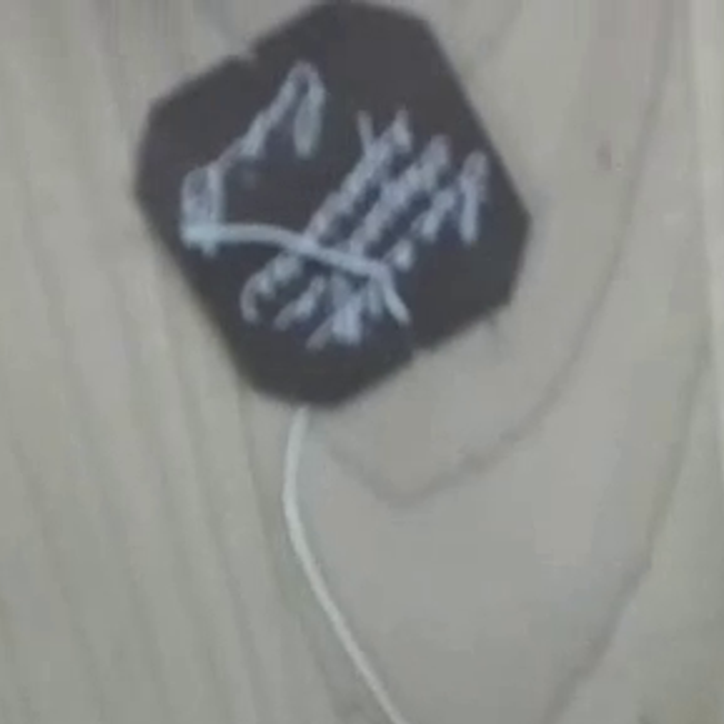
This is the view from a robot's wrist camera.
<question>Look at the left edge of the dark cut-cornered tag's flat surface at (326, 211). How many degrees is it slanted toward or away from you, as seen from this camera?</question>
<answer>4 degrees toward</answer>
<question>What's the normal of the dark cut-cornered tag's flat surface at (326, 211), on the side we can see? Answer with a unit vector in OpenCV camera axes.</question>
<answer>[0.08, 0.05, -1.00]</answer>
